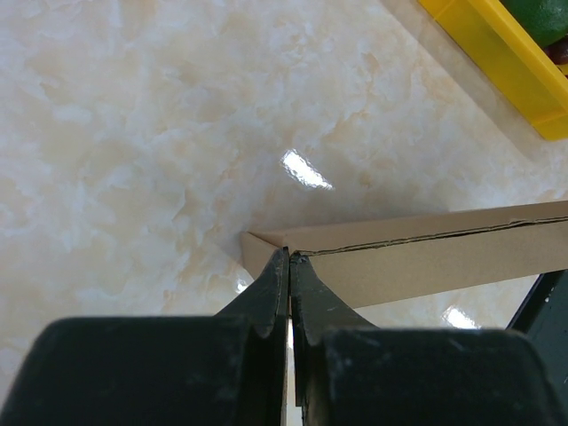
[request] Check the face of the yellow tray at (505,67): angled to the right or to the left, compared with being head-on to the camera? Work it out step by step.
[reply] Normal (right, down, forward): [-0.66, 0.75, 0.00]
Result: left
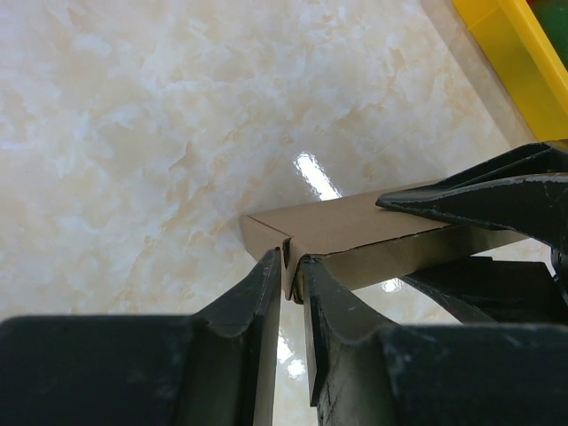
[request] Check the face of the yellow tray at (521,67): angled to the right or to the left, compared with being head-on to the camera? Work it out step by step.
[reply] Normal (right, down, forward): [-0.80, 0.60, 0.01]
Result: left
